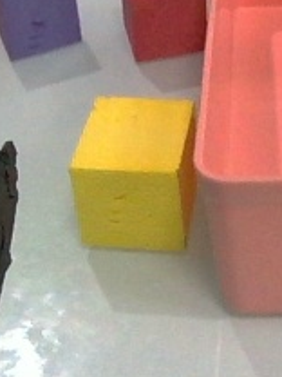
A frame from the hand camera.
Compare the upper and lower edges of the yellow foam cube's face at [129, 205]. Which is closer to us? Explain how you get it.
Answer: Normal (right, down, forward): x=-0.21, y=0.70, z=-0.68
Result: The upper edge
